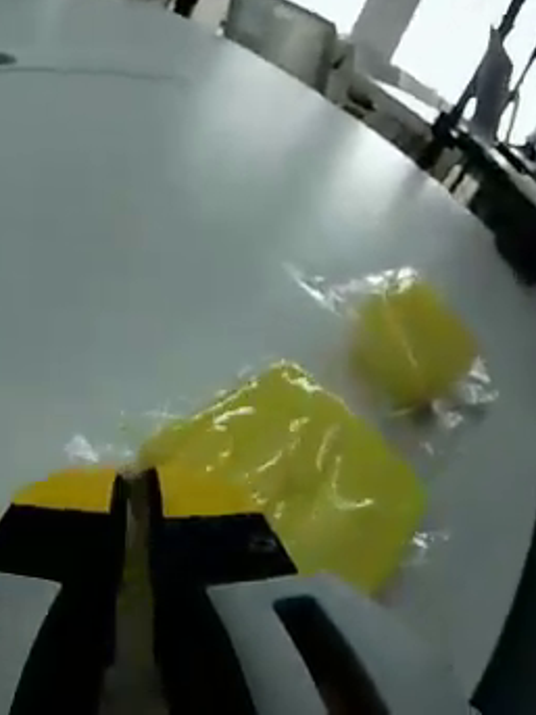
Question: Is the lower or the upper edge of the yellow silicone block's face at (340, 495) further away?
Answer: the upper edge

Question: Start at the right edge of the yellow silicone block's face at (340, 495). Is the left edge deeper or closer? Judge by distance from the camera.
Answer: closer

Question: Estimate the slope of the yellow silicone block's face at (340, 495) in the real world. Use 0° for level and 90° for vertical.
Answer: 6°

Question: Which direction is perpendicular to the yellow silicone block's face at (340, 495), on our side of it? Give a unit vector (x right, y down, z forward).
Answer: (0.51, -0.49, -0.71)

